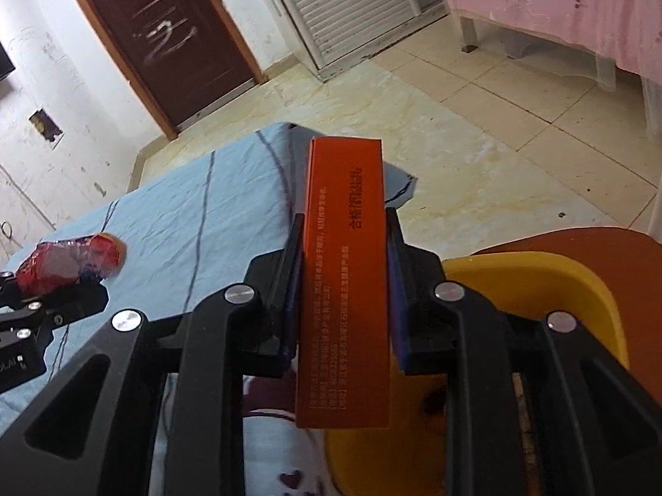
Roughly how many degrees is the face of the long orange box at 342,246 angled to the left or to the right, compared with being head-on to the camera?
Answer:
4° to the right.
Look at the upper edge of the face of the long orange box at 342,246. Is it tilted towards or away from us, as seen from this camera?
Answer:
Away from us.
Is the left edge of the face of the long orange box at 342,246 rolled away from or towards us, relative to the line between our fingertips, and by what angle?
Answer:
4° towards us.
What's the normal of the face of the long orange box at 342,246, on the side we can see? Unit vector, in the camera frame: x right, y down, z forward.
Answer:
[0.05, -0.33, -0.94]
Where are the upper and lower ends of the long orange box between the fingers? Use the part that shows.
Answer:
347,137 and 338,430
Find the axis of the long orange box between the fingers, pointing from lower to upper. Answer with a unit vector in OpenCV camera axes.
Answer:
[0.04, -0.95, 0.31]
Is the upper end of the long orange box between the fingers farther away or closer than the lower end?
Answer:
Farther away.
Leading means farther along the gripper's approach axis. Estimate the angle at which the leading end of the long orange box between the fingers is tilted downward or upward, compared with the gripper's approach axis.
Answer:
39° upward.
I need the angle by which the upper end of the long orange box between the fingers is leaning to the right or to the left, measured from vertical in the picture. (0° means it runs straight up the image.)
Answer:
2° to the right.
